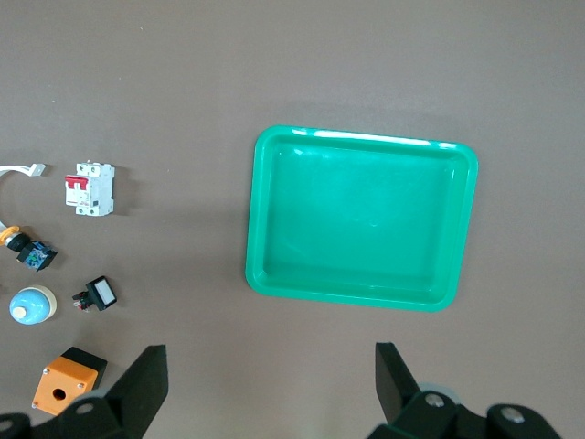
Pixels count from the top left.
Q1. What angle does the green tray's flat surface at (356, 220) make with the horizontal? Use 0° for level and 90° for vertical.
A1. 0°

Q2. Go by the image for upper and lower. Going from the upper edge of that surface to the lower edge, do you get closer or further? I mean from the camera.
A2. Further

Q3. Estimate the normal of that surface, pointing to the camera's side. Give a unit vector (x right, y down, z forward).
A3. [-0.04, 0.15, -0.99]

